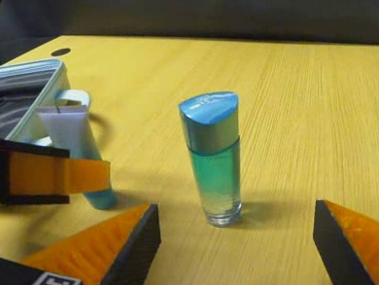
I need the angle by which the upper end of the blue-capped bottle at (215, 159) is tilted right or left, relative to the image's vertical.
8 degrees left

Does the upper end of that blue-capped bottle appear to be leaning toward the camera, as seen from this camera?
yes

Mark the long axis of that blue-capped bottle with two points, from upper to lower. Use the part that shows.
(206, 93) and (225, 225)

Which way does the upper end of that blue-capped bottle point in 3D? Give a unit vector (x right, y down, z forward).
(-0.13, -0.78, -0.62)

